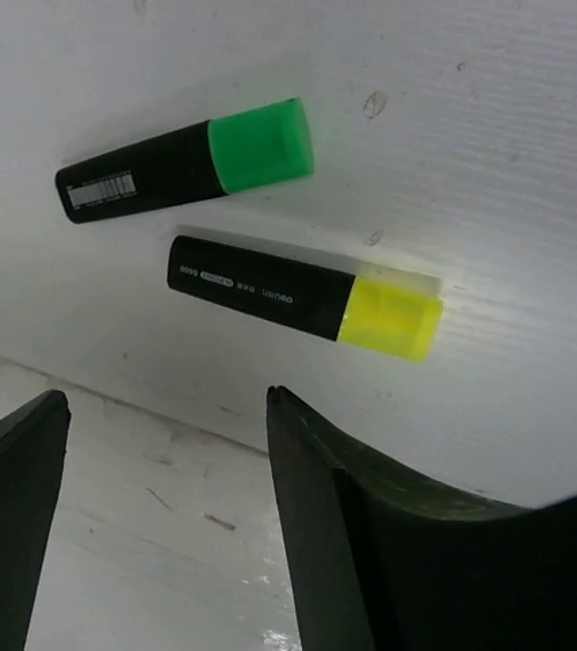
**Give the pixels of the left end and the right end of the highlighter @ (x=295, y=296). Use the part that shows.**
(x=168, y=258) and (x=433, y=338)

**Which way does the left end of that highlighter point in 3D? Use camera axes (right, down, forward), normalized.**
[-0.95, -0.31, 0.11]

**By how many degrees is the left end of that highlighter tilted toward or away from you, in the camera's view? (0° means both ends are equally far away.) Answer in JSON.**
{"direction": "away", "degrees": 7}

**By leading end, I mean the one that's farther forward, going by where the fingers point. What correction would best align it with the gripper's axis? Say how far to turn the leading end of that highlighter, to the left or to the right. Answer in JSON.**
{"turn": "right", "degrees": 65}

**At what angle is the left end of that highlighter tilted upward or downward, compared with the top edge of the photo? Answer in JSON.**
{"direction": "up", "degrees": 17}

